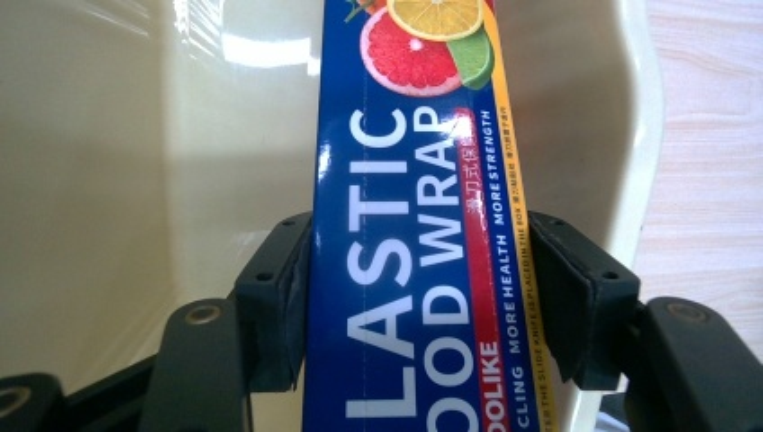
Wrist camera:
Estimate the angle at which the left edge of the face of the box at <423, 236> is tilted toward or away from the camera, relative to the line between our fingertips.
toward the camera by 3 deg

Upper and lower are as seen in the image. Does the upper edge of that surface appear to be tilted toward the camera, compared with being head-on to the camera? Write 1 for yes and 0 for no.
0

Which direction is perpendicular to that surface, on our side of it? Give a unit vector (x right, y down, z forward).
[0.05, -0.26, -0.97]

